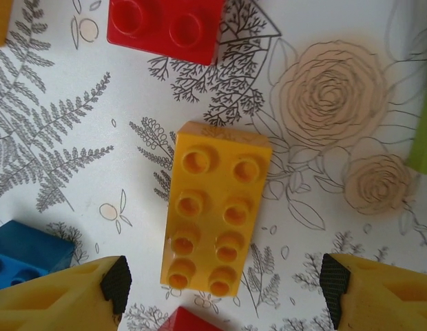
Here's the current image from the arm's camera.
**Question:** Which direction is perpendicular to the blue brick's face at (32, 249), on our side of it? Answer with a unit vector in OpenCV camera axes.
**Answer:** (0.38, -0.86, -0.34)

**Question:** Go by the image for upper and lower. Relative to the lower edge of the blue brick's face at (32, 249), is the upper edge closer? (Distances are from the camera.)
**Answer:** nope

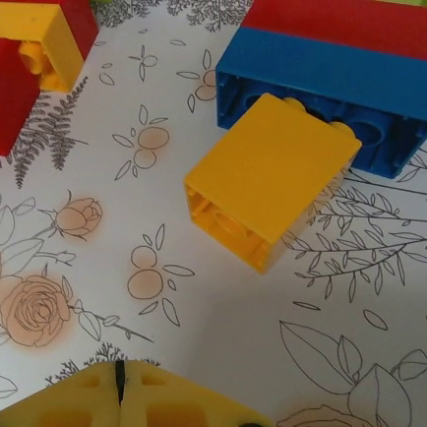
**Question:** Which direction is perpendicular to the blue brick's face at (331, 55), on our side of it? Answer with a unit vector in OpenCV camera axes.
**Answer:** (-0.03, -0.40, -0.92)

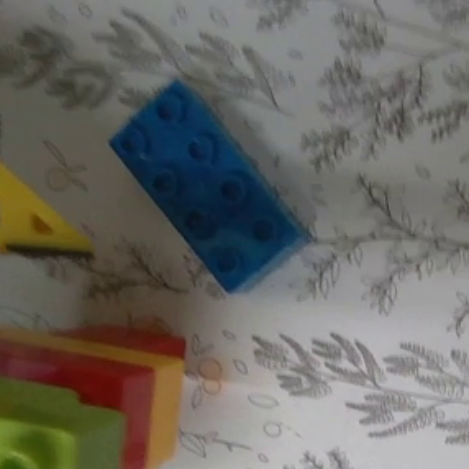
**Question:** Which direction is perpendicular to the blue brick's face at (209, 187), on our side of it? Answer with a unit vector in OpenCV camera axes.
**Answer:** (-0.32, -0.07, -0.94)

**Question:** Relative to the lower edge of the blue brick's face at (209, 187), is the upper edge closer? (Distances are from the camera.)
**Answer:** nope

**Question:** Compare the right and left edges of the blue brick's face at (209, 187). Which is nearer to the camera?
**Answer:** the right edge

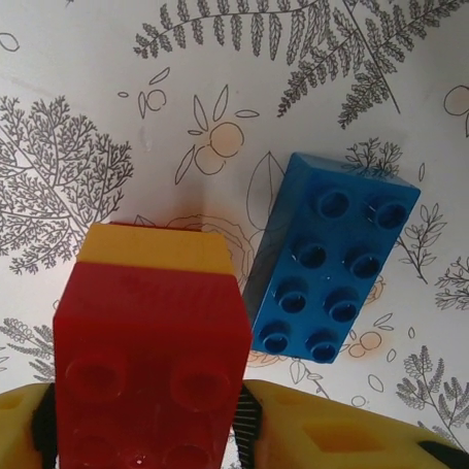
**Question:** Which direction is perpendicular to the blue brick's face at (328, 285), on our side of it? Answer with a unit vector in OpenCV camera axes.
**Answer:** (0.12, 0.41, -0.90)

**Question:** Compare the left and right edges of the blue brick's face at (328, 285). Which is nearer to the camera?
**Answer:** the left edge

